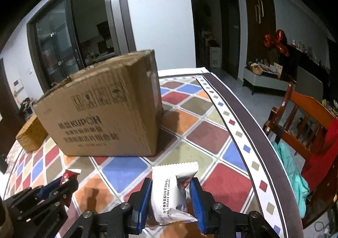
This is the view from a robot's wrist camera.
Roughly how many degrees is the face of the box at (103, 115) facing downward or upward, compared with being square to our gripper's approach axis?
Down by 34 degrees.
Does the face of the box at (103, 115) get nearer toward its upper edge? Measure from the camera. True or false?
True.
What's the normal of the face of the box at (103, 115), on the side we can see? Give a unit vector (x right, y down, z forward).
[-0.06, 0.61, -0.79]
